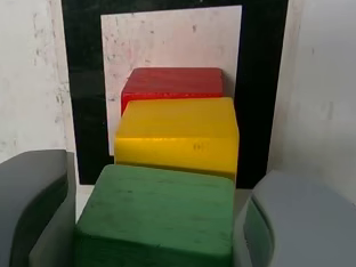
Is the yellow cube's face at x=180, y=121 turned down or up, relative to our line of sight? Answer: Up
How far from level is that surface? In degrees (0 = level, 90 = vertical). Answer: 88°
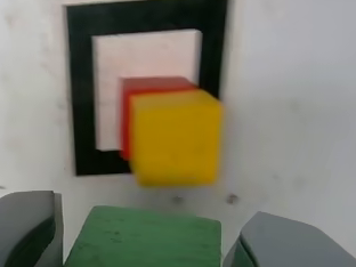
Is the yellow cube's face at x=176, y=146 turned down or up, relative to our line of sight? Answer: Down
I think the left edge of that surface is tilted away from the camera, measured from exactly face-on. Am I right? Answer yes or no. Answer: No
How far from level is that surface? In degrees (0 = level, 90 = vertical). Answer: 2°
